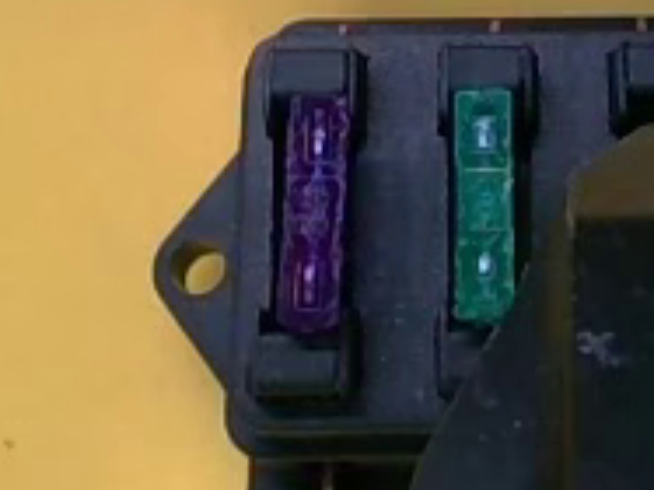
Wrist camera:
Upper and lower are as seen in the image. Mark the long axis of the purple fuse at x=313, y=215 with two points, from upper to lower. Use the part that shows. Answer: x=320, y=98 and x=305, y=334
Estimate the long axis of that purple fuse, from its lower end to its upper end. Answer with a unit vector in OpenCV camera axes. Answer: x=0.04, y=-0.97, z=0.25
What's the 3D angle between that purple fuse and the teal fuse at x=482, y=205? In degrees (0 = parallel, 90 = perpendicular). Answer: 6 degrees
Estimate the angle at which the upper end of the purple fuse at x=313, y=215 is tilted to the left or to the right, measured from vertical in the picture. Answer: to the right by 4 degrees
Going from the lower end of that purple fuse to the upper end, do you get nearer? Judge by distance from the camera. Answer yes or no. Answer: no
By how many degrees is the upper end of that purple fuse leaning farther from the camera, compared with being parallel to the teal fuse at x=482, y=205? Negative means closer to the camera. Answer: 6
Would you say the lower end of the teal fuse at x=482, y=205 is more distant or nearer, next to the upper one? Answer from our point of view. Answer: nearer
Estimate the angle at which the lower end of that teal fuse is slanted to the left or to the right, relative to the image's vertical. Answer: 0 degrees
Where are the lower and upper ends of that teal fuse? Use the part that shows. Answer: x=482, y=323 and x=481, y=89
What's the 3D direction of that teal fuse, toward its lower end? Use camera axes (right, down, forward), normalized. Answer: x=-0.02, y=0.99, z=-0.14
